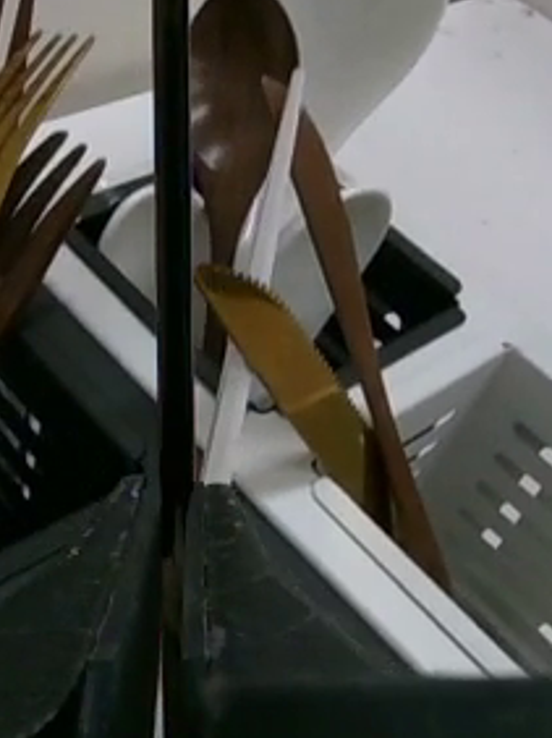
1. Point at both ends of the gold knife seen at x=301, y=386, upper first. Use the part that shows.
x=212, y=259 and x=391, y=514
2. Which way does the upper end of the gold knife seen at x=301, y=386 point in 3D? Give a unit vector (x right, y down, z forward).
[-0.42, -0.59, -0.69]
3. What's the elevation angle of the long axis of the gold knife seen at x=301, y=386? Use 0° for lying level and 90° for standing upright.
49 deg
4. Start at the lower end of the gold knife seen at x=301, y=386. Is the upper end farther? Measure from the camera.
no
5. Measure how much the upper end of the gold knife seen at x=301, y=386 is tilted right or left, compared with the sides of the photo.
left by 35 deg
